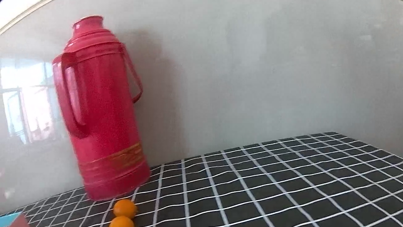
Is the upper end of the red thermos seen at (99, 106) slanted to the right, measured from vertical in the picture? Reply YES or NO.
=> NO
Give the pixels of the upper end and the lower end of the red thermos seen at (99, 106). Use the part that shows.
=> (92, 15) and (120, 196)
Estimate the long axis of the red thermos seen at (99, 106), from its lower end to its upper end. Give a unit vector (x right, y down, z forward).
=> (-0.12, -0.99, -0.10)
